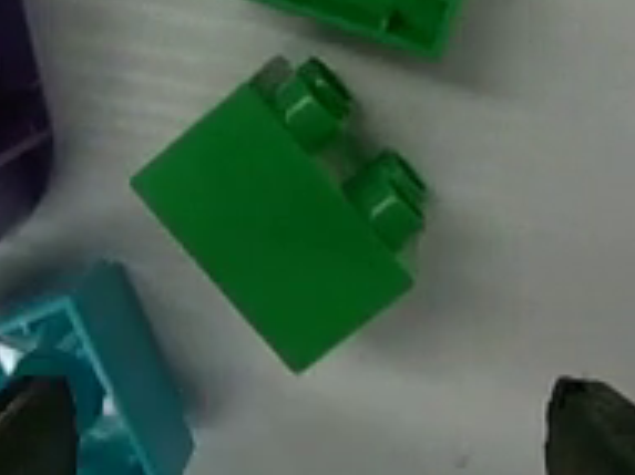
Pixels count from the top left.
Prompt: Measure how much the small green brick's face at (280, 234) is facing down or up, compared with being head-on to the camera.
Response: down by 15 deg

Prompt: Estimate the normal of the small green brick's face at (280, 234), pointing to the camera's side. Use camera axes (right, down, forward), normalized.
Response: [-0.07, 0.25, -0.96]

